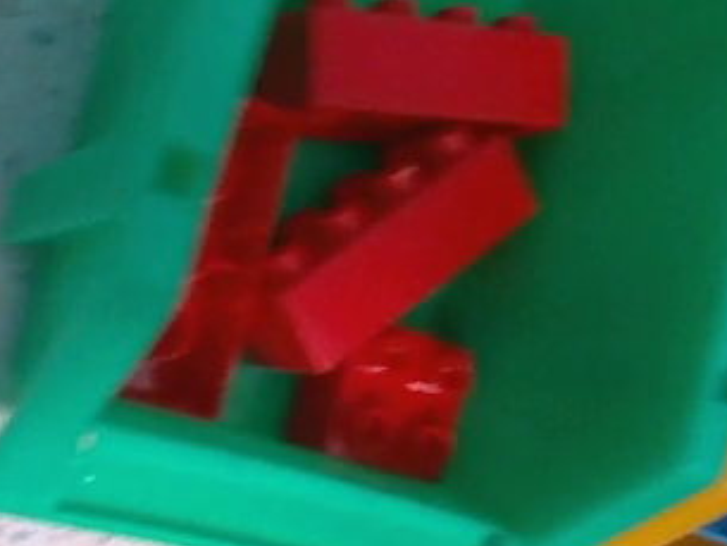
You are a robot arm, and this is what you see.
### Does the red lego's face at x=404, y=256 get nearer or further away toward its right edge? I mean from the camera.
further away

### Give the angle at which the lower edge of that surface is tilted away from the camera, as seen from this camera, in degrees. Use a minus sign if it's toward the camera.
-1

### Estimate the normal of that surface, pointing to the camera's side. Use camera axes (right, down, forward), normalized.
(0.58, 0.00, -0.81)

